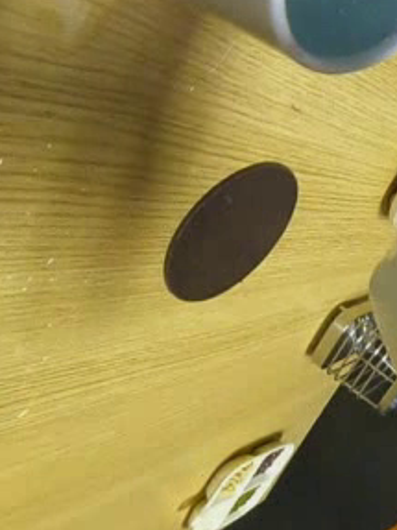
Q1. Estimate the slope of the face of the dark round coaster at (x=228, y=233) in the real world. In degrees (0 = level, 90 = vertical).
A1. 0 degrees

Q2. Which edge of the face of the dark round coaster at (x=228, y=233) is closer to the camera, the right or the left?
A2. left

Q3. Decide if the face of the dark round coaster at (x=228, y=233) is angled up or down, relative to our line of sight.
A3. down

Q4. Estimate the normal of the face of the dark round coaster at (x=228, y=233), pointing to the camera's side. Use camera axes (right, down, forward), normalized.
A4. x=0.65, y=0.57, z=-0.50

